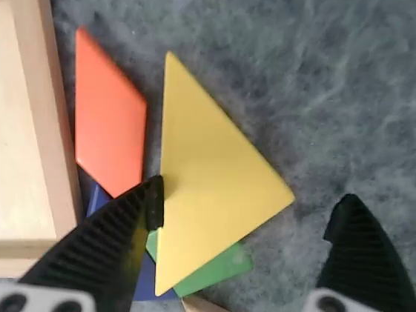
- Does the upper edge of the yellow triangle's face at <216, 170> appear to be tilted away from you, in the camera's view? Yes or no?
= no
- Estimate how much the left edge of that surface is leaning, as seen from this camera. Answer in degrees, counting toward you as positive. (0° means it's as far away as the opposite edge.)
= 3
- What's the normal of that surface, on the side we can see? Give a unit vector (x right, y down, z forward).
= x=0.03, y=0.29, z=-0.96
